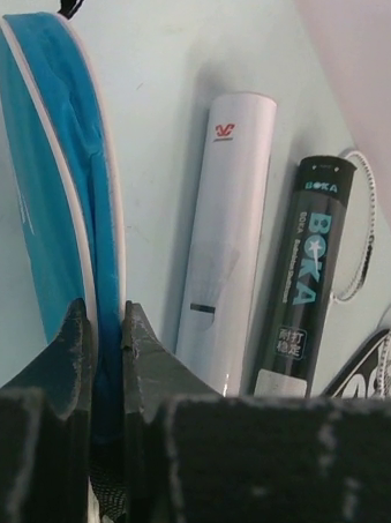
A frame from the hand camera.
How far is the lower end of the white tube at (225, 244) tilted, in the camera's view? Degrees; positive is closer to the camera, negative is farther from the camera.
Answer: 4
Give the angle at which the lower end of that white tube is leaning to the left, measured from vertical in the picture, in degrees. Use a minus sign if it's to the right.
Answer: 7
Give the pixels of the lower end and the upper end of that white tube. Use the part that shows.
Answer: (206, 390) and (244, 92)
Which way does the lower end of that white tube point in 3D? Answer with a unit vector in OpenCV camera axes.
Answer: [-0.13, 0.99, -0.01]
